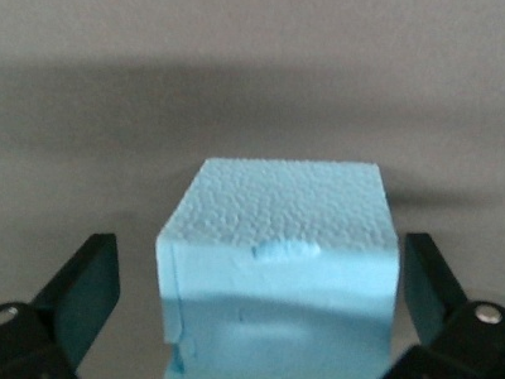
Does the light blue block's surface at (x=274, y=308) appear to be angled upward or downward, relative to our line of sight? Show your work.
Normal (right, down, forward): [-0.12, 0.43, -0.90]
Result: downward
